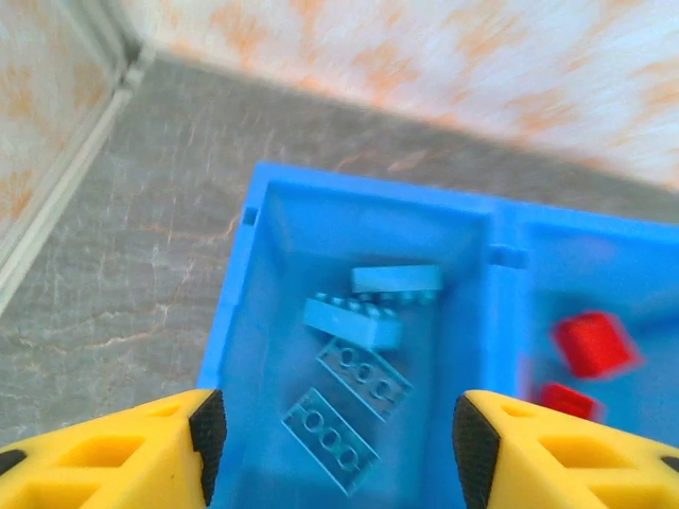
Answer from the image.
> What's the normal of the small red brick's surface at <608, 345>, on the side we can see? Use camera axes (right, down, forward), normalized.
(-0.02, -0.34, -0.94)
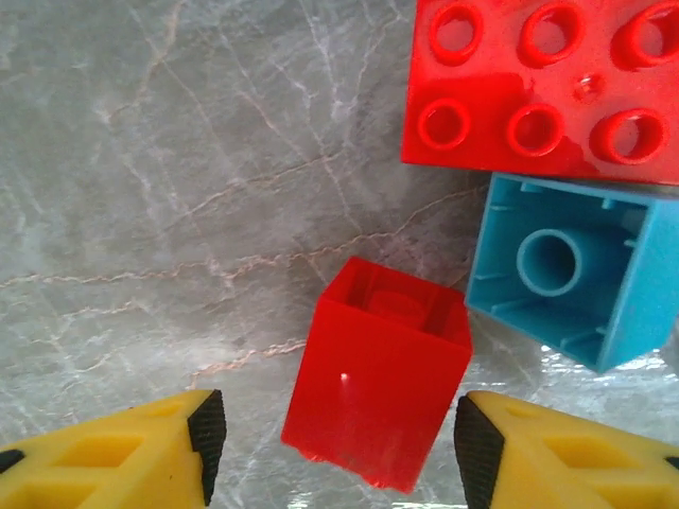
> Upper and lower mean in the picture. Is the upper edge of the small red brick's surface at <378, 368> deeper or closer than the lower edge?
closer
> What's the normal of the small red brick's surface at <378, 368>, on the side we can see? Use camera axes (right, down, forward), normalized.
(-0.29, 0.23, -0.93)
